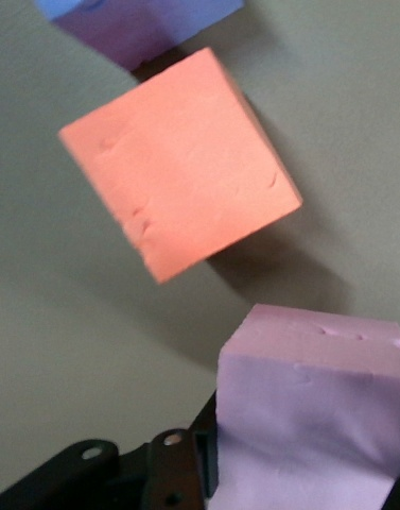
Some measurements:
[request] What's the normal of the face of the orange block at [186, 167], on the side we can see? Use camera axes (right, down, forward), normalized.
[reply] [-0.26, 0.16, -0.95]
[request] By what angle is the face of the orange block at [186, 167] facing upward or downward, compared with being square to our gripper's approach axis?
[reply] 5 deg down
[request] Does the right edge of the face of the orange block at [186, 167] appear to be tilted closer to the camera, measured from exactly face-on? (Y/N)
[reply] Y
